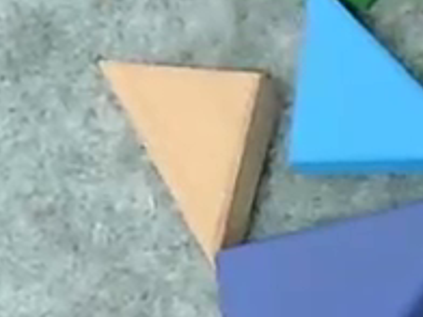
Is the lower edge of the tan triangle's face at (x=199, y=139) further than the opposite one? No
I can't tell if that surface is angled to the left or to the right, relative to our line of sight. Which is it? Left
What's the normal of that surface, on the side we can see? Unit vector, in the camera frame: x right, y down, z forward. (-0.52, -0.33, -0.79)
